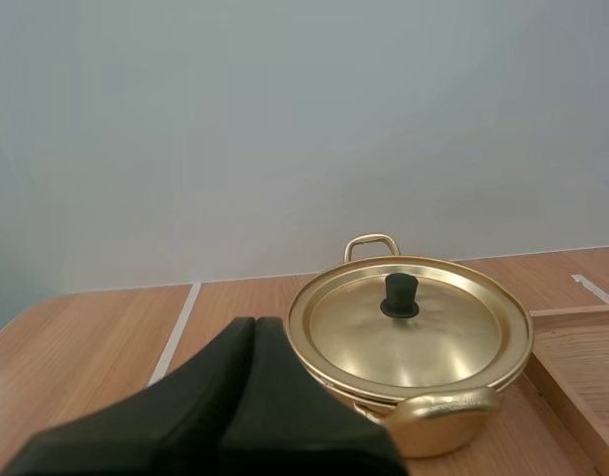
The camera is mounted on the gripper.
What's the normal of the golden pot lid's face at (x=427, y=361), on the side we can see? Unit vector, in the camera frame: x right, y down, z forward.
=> [-0.12, -0.91, -0.40]
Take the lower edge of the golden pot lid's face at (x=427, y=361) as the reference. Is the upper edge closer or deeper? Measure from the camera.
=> deeper
